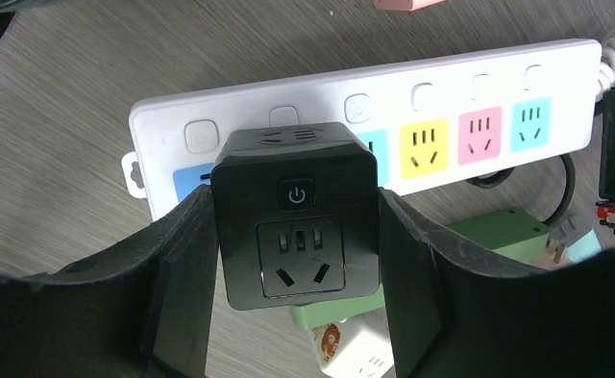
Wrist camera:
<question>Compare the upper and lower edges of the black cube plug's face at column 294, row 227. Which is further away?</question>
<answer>lower</answer>
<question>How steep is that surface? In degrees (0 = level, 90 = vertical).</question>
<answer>13°</answer>
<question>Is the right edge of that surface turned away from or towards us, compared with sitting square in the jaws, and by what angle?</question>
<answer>6° away</answer>
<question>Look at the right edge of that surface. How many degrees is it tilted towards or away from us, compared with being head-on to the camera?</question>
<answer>5° away</answer>
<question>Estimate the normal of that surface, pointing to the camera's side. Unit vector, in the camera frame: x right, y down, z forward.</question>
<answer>(0.11, 0.28, -0.95)</answer>
